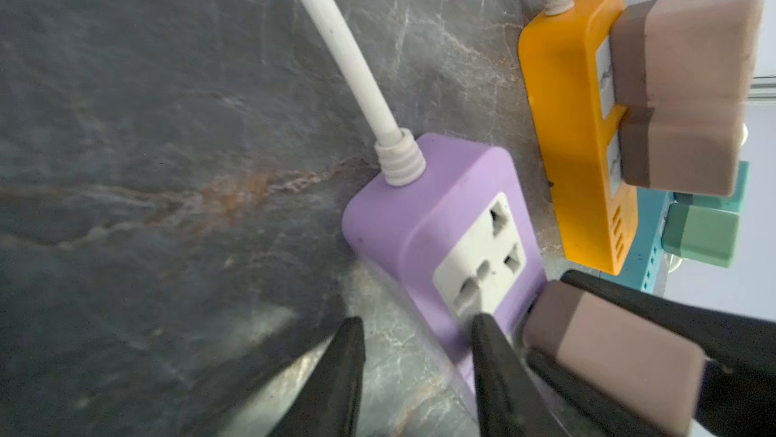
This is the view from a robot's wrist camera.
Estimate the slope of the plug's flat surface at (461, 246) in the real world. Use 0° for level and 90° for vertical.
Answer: 3 degrees
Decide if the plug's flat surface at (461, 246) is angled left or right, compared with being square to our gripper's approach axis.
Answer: right
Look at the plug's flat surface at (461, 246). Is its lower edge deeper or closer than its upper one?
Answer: deeper
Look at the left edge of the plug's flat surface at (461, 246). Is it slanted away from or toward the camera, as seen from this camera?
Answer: toward
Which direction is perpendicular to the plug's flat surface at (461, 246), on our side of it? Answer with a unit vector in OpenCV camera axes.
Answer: [0.55, 0.28, -0.79]
